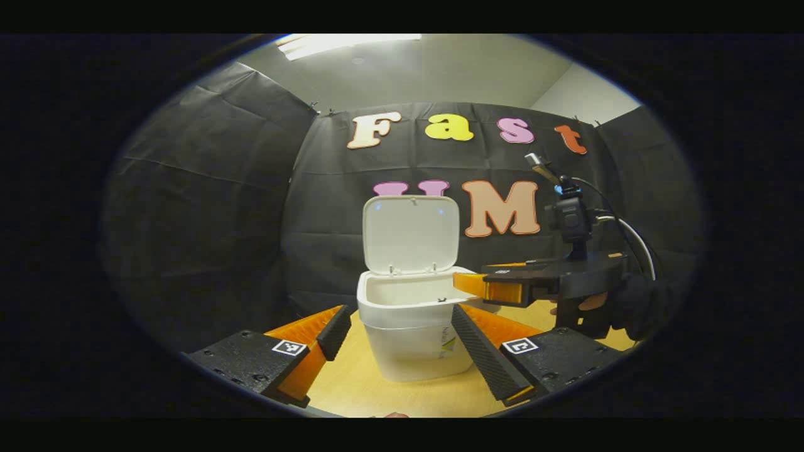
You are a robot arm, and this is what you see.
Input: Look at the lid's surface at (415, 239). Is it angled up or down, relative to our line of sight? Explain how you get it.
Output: Normal (right, down, forward): (0.15, 0.12, -0.98)
Result: Down
